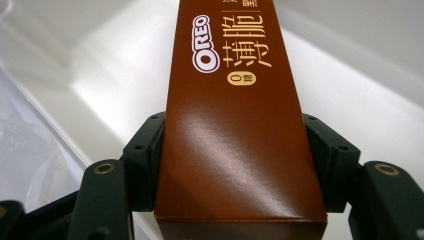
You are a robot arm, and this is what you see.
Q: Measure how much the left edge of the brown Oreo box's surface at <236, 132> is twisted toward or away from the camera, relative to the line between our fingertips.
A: 1° away from the camera
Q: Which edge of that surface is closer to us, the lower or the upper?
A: The lower edge
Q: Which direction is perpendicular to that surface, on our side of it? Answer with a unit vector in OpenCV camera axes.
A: (-0.01, -0.52, -0.86)
